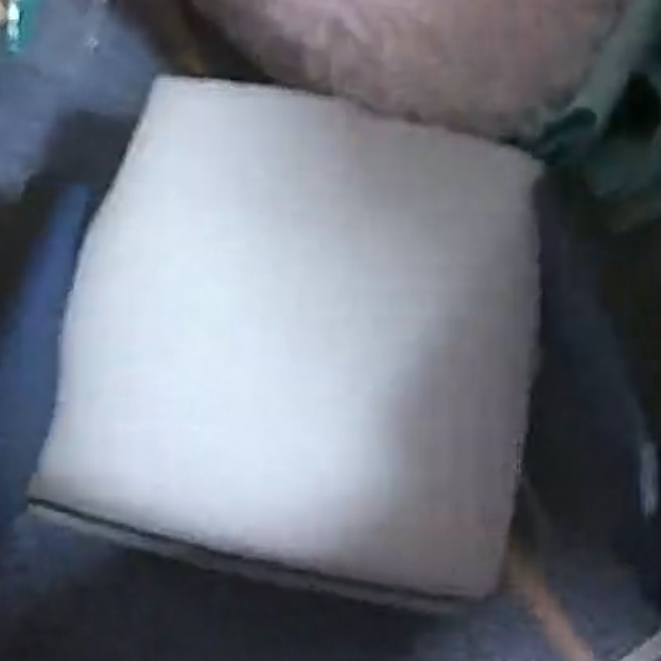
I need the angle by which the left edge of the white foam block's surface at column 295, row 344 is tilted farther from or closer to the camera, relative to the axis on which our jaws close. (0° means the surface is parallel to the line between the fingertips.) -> closer by 3°
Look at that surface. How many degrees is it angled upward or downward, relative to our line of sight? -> up by 16°
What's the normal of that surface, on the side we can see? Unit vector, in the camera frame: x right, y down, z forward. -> x=0.09, y=-0.29, z=-0.95
